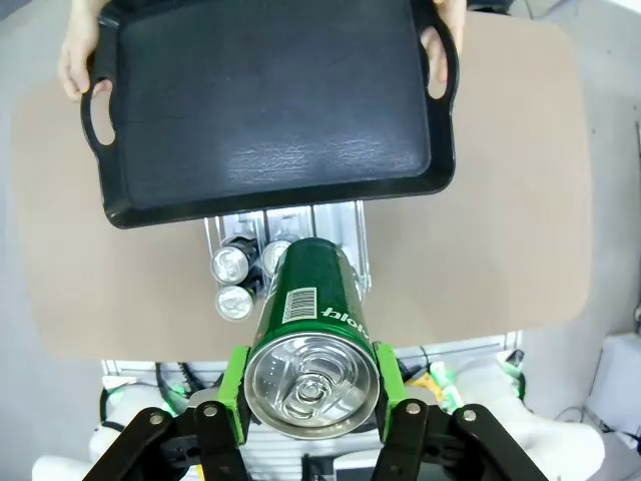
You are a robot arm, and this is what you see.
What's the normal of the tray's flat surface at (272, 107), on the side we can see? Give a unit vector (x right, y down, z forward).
(-0.01, 0.19, -0.98)

